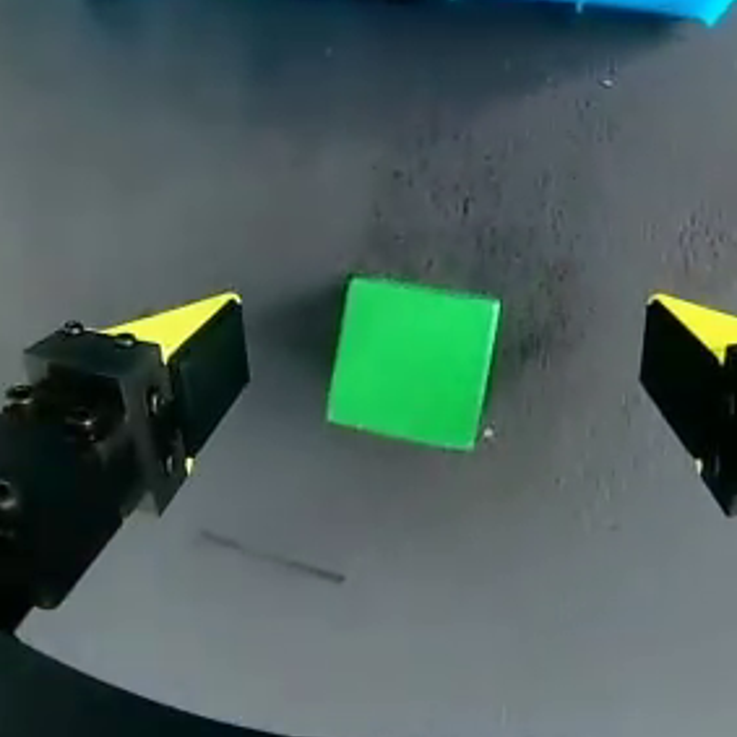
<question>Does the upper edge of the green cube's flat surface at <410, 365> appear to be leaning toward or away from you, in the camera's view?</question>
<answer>Toward.</answer>
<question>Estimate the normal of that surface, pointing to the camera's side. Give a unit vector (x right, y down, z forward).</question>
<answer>(-0.16, 0.15, -0.97)</answer>
